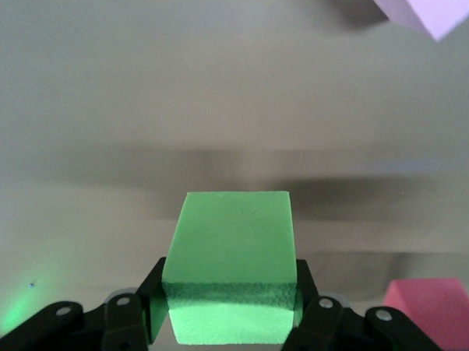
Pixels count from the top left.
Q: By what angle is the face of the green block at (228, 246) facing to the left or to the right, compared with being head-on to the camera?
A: to the left by 5 degrees
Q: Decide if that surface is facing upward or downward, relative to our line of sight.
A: upward
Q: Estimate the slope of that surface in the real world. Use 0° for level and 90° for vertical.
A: 88 degrees
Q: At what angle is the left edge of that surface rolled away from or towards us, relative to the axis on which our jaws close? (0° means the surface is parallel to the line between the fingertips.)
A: 0 degrees
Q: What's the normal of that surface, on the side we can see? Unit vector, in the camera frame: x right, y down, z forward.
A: [-0.06, -0.78, -0.62]
